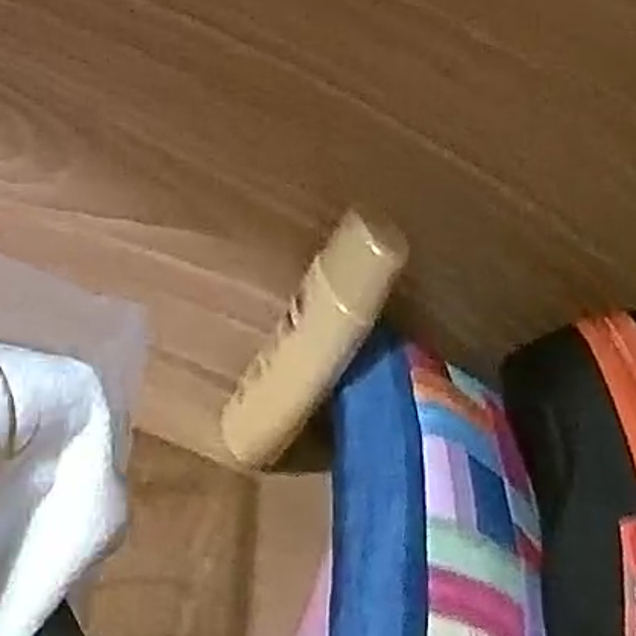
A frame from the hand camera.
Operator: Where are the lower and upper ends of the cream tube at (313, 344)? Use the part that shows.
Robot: (234, 463) and (386, 222)
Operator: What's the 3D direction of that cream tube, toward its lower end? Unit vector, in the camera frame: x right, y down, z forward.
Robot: x=-0.49, y=0.75, z=0.44
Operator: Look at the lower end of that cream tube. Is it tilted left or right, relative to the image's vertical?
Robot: left
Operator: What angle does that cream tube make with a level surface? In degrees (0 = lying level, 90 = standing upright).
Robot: 89 degrees
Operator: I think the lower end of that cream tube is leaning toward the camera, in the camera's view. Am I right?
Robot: no
